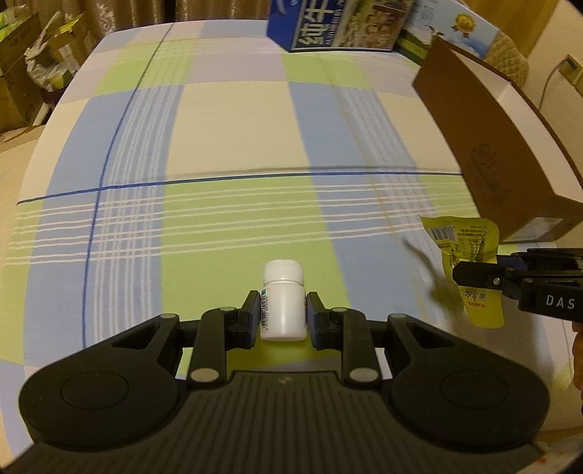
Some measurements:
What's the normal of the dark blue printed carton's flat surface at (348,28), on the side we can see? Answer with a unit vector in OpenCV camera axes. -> (0.50, 0.81, -0.30)
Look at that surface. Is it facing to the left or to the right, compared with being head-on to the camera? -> Right.
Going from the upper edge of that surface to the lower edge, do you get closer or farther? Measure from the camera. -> Farther.
